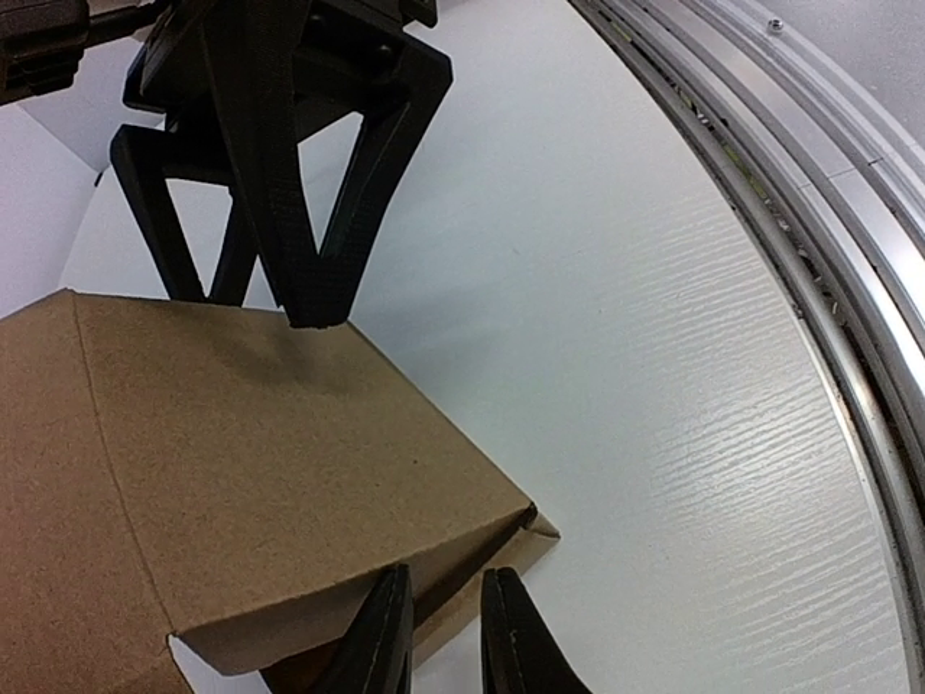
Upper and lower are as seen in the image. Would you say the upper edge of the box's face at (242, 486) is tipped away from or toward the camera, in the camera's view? Away.
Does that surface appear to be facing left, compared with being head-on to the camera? No.
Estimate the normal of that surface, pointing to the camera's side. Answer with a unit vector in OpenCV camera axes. [0.43, -0.82, -0.37]
